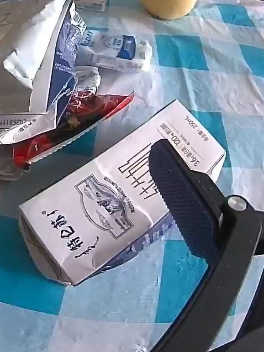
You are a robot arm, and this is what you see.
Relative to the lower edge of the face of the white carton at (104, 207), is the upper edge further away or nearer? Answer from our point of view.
further away
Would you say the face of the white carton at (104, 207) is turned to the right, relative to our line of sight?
yes
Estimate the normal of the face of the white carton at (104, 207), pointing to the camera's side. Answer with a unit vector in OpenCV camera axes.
x=0.26, y=-0.34, z=-0.90
